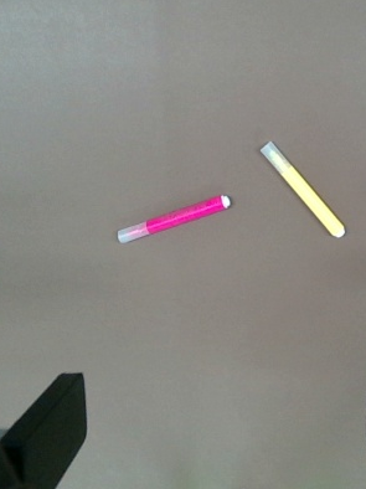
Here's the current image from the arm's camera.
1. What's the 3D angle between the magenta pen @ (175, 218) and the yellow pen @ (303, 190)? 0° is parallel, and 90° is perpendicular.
68°
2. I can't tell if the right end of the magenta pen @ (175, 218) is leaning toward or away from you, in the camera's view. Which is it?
Toward
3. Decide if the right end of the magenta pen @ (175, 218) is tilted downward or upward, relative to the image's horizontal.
Up
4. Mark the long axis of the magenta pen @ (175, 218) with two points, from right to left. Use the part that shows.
(230, 200) and (117, 237)
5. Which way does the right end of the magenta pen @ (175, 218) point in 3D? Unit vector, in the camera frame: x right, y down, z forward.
x=0.91, y=-0.29, z=-0.31
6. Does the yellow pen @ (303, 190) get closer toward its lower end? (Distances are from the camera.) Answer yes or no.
No
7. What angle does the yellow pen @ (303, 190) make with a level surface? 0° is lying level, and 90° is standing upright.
0°
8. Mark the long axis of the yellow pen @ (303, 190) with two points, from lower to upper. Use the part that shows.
(343, 235) and (264, 145)
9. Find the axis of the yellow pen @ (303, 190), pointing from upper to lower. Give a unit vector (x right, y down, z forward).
x=0.68, y=0.72, z=0.11
